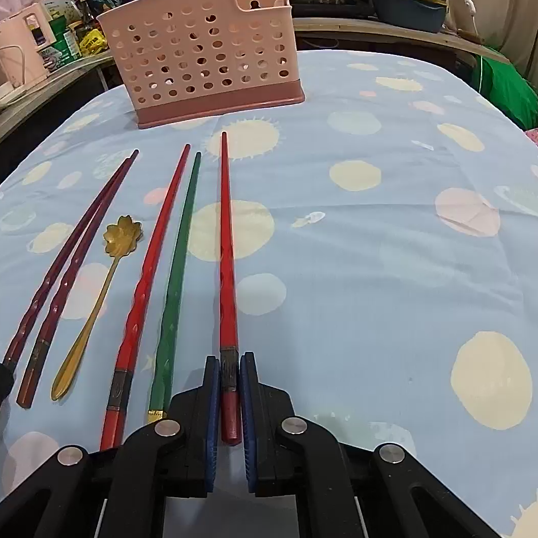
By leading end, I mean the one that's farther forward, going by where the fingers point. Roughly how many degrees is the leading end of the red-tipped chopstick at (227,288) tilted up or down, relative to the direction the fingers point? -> up by 37 deg
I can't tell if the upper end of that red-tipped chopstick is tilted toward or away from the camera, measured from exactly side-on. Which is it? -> away
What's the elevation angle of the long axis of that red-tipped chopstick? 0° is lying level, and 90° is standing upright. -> 2 deg
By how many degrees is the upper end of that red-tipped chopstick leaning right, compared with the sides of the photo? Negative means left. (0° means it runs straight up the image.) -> -1
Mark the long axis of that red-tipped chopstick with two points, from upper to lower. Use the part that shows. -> (223,131) and (231,445)
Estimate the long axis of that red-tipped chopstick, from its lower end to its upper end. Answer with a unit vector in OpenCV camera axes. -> x=-0.10, y=-0.75, z=0.66
